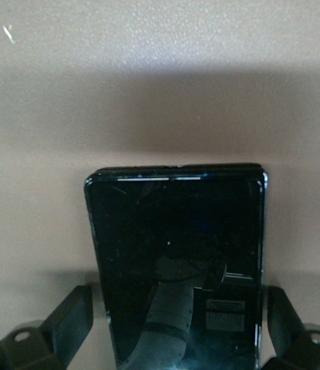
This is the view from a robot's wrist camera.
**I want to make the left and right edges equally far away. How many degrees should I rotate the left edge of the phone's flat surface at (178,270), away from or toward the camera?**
turn it toward the camera by 7°

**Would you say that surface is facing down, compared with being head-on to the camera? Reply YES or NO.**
YES

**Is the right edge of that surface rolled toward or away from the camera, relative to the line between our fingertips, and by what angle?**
toward the camera by 3°

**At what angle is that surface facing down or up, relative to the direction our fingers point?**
down by 11°

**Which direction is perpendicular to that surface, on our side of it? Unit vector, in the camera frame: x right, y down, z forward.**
x=-0.17, y=0.30, z=-0.94

